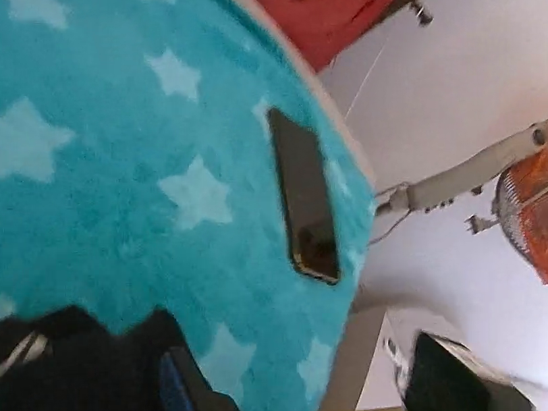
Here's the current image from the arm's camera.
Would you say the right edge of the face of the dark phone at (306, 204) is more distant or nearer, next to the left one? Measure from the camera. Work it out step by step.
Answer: Normal (right, down, forward): (0.77, -0.38, -0.52)
Result: more distant
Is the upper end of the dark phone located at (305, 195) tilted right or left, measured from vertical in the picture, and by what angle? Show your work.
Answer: Ends: upper (286, 105); lower (318, 286)
Result: 10 deg left
